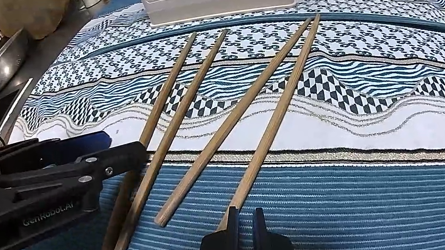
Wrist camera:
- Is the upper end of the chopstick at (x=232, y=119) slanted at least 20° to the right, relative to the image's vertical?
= yes
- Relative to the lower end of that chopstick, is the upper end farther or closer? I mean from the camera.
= farther
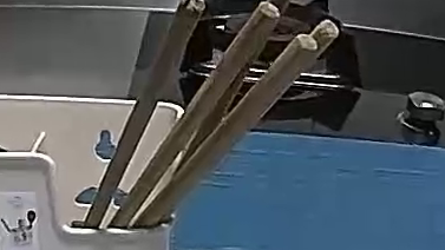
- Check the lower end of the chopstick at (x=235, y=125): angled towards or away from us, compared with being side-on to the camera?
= away
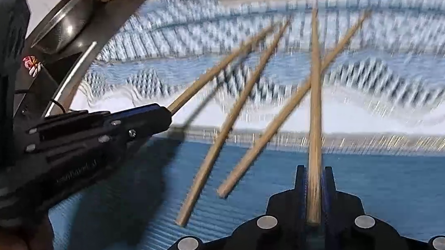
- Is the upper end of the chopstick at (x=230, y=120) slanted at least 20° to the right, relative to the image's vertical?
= yes
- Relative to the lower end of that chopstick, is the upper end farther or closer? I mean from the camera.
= farther
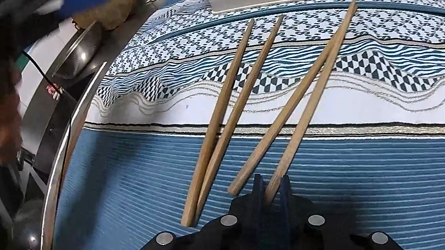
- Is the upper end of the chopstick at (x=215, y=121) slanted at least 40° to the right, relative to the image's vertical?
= no
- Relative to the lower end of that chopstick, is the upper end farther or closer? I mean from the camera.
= farther
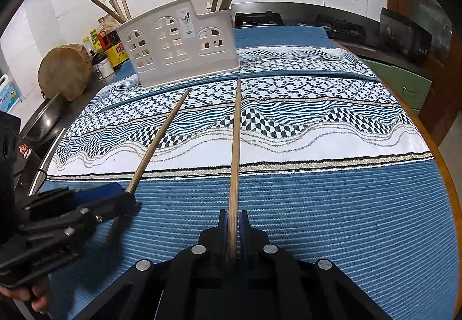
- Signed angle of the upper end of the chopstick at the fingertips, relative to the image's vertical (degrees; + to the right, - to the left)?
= 2
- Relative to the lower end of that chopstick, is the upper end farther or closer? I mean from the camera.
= farther
